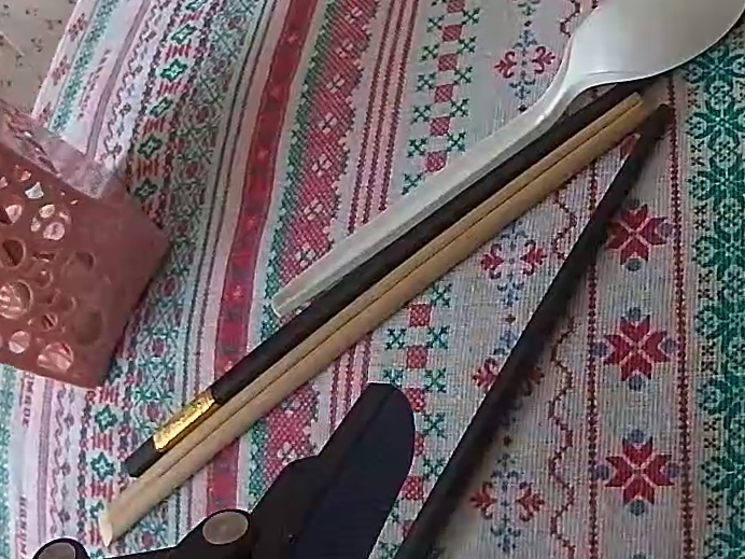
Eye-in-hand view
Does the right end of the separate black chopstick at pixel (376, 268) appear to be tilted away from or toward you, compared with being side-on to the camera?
Toward me

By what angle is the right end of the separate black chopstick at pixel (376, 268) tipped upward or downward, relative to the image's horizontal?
37° upward

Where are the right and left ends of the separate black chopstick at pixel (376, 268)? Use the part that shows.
(645, 76) and (124, 472)

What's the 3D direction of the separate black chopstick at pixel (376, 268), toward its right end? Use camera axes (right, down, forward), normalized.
x=0.77, y=-0.57, z=-0.28

